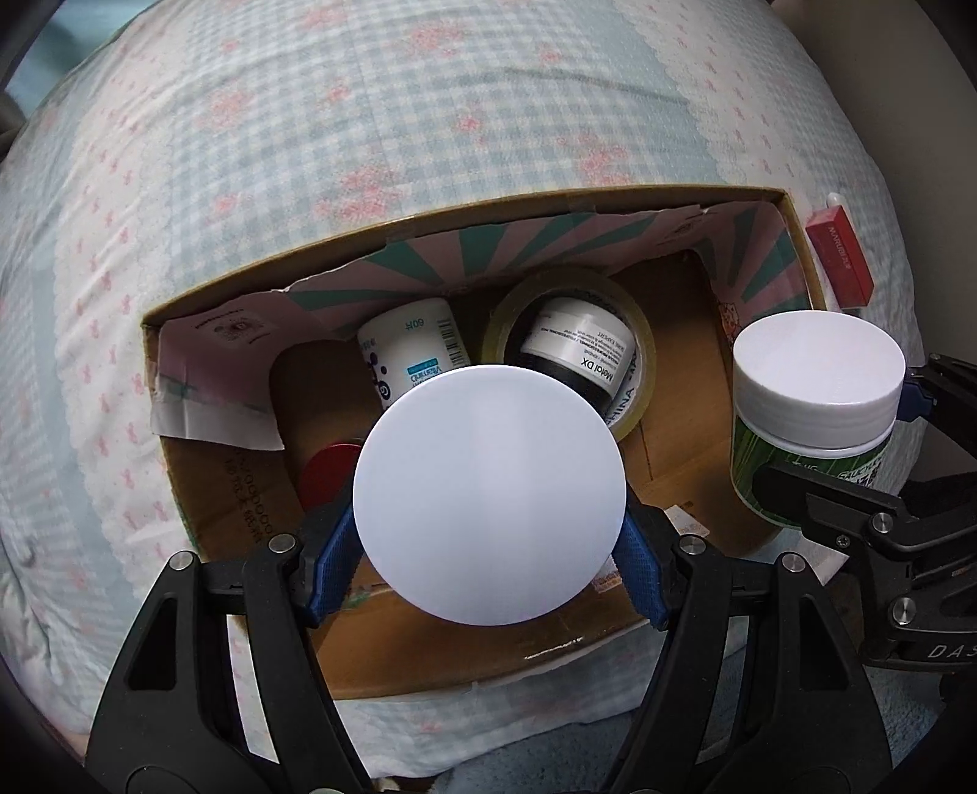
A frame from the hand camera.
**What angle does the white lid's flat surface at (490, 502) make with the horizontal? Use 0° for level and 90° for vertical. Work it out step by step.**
Normal (right, down, forward): (0.08, -0.04, -1.00)
Up: (0.15, 0.10, -0.98)
Result: 9 degrees

